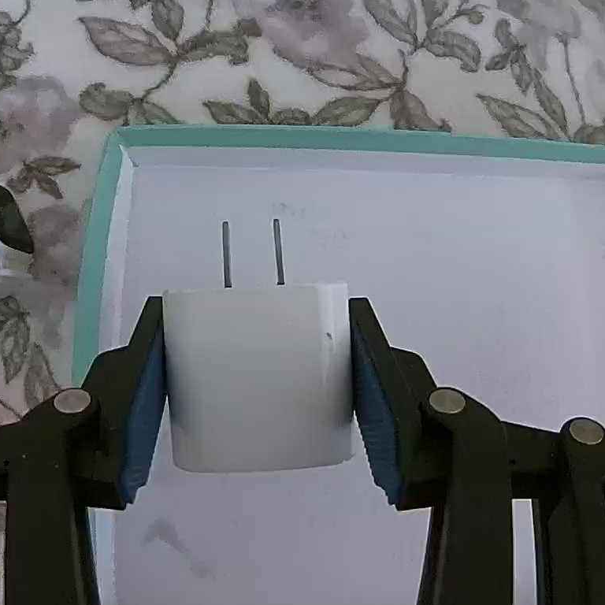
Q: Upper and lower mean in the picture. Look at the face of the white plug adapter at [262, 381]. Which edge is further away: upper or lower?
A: Lower
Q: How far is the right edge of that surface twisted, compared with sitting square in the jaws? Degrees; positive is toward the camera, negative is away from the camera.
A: 3
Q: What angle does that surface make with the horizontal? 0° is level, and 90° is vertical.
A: 16 degrees
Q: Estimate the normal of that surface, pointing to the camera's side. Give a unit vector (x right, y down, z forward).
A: x=0.05, y=0.13, z=-0.99
